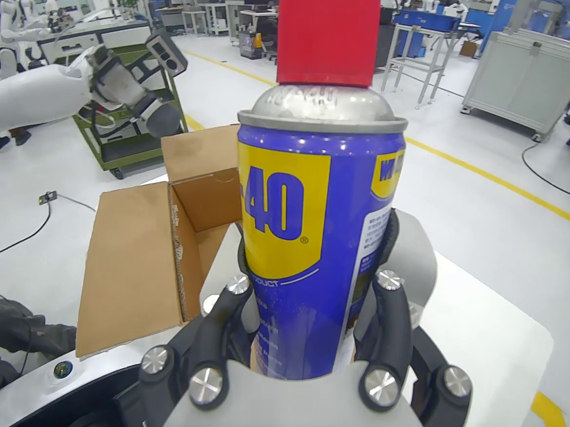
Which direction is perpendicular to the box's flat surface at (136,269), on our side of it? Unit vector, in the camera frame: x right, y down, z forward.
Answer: x=0.00, y=-0.71, z=-0.71
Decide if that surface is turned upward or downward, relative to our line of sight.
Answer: Up
